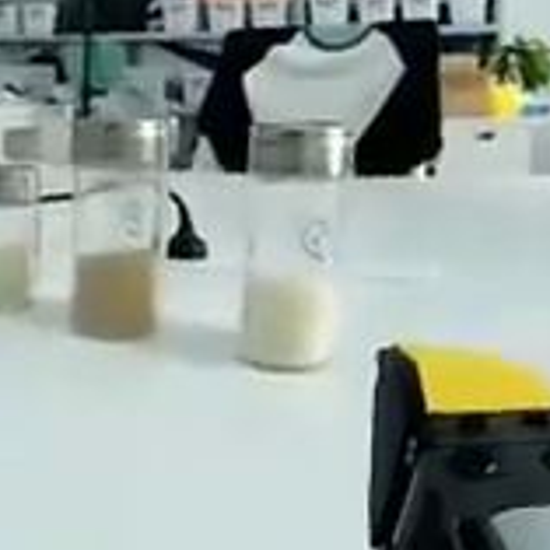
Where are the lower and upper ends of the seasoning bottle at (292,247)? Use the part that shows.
(287,370) and (292,124)
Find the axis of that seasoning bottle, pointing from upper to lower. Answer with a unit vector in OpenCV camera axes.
(0.00, 0.97, 0.24)
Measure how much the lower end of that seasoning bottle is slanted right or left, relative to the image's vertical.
1 degree left
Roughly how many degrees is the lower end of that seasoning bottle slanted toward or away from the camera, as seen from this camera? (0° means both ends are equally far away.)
12 degrees away from the camera
